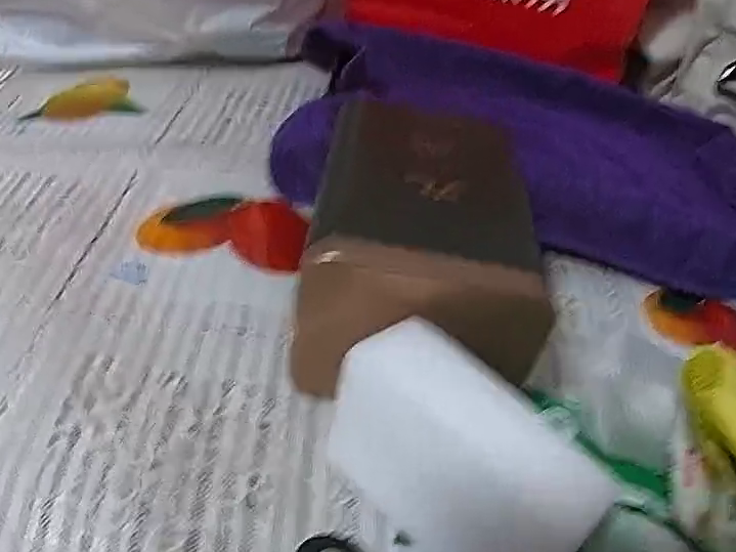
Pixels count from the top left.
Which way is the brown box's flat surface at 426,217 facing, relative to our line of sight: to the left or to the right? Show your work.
Normal (right, down, forward): (0.15, -0.76, -0.64)
Result: right
